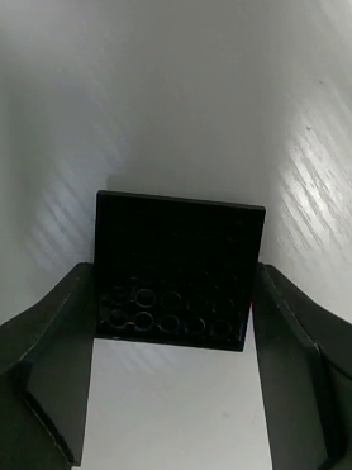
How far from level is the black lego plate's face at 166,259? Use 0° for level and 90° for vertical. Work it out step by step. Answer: Normal (right, down, forward): [-0.01, 0.32, -0.95]
Up: [-0.03, 0.42, -0.91]
Result: 6 degrees
